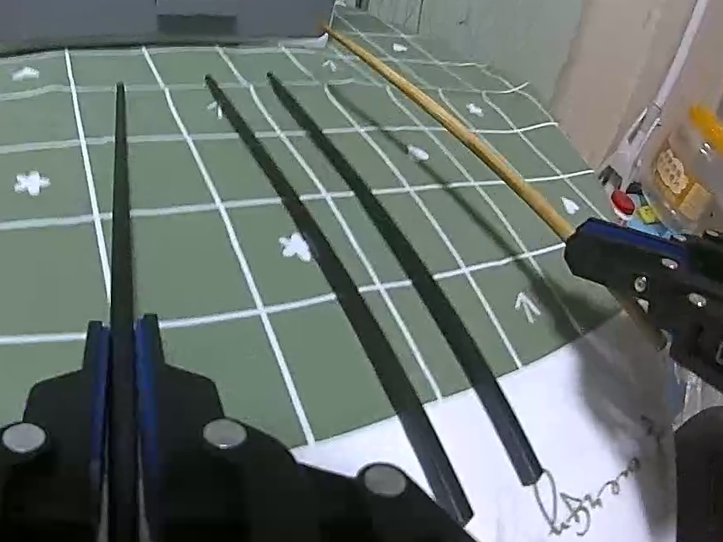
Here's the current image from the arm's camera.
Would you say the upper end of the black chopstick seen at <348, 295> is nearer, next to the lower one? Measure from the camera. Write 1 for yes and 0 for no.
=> 0
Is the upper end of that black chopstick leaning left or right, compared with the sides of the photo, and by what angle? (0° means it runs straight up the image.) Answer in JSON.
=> {"direction": "left", "degrees": 30}
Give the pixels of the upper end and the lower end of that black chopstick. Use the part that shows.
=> <206, 76> and <463, 526>
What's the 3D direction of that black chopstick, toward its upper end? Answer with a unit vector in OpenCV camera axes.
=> [-0.48, -0.73, 0.48]
